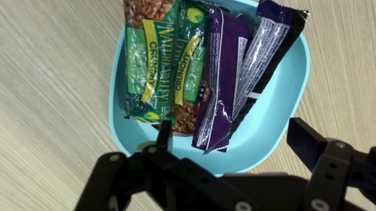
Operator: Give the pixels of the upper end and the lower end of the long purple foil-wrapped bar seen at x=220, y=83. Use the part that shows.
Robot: x=233, y=6 and x=208, y=155
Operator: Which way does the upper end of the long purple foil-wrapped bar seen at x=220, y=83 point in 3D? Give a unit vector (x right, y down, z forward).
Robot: [0.12, -0.95, -0.29]
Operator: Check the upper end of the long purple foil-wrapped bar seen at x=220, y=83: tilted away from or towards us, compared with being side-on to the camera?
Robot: towards
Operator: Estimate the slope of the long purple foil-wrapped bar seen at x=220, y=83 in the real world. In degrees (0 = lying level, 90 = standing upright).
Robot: 6 degrees
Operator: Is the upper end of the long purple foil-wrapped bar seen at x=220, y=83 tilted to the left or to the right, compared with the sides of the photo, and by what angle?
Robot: right by 10 degrees
